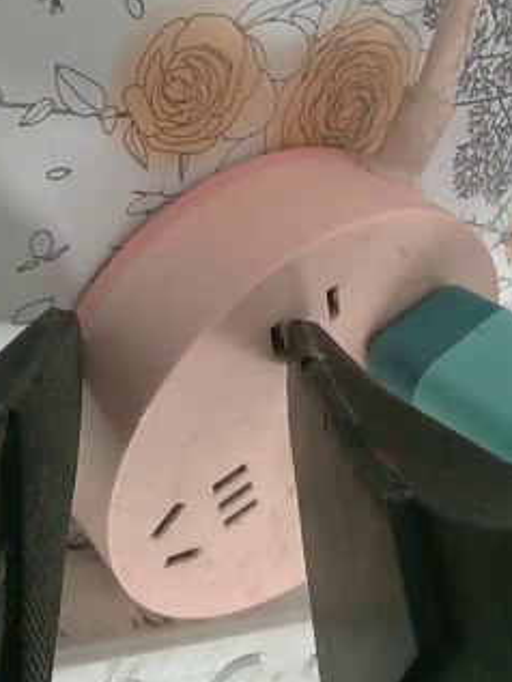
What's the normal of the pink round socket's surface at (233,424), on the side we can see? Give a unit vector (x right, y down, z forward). (0.59, 0.53, -0.61)
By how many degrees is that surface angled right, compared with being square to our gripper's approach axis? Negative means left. 34
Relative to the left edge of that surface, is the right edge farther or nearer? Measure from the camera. farther
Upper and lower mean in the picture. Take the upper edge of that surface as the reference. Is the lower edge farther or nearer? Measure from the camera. farther
